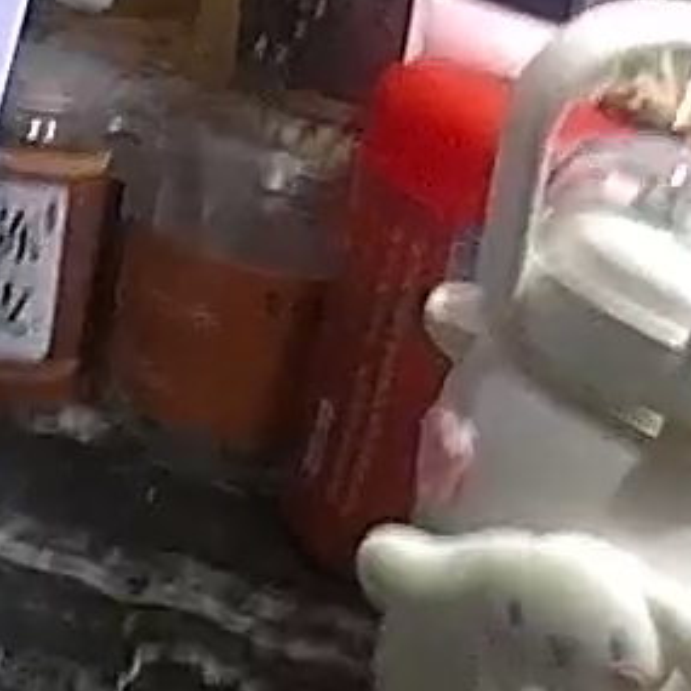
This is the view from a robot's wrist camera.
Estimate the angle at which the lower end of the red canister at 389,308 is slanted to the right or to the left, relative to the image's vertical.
13 degrees left

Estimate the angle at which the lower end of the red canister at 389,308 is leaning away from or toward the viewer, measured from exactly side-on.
13 degrees away

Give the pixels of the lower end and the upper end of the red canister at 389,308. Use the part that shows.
322,563 and 441,52

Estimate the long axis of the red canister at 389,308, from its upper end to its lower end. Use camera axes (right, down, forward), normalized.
[-0.27, 0.93, 0.26]

